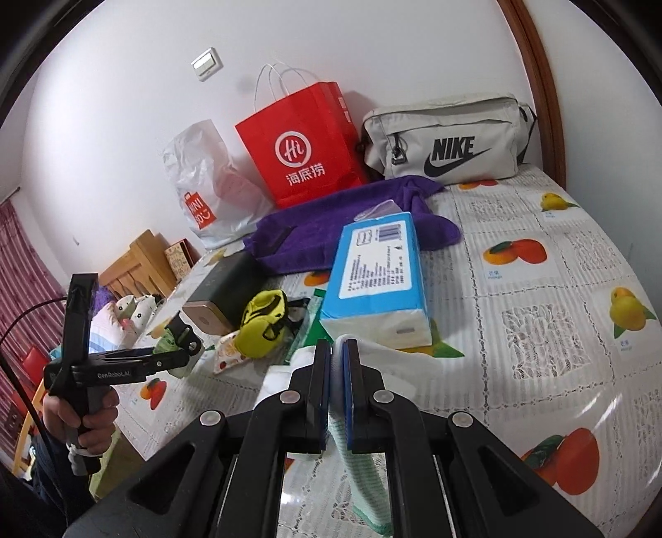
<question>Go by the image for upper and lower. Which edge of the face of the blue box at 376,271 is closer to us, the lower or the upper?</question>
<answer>lower</answer>
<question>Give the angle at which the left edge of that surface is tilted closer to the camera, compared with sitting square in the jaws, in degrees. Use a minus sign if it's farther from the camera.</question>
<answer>-21</answer>
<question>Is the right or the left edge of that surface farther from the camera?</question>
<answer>left</answer>
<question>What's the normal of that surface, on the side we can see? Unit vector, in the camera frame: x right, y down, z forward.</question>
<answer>x=-0.36, y=-0.74, z=-0.57</answer>
